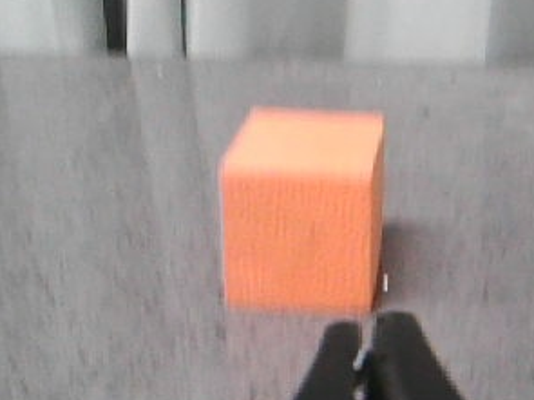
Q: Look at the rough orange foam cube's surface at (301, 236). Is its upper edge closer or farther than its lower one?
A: Closer.
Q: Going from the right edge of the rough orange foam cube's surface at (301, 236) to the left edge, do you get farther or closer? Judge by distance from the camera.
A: Farther.
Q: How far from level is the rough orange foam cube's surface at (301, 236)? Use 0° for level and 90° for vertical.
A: 88°.
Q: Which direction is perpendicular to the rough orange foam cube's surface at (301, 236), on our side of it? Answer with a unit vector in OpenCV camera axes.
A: [-0.18, 0.41, -0.90]
